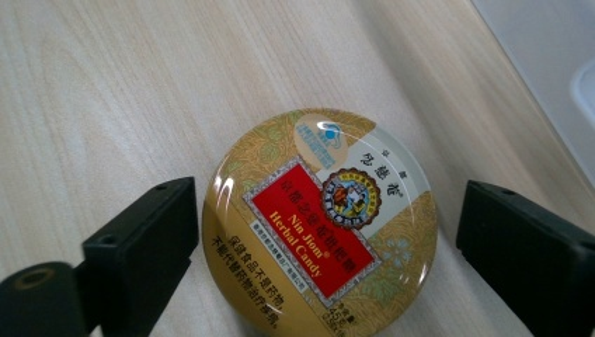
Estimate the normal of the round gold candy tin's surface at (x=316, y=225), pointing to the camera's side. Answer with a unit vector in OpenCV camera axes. [0.04, -0.14, -0.99]
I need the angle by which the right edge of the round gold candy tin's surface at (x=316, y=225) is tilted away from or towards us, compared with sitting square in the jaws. 2 degrees away
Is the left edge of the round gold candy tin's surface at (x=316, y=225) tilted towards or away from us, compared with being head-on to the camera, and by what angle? 6 degrees towards
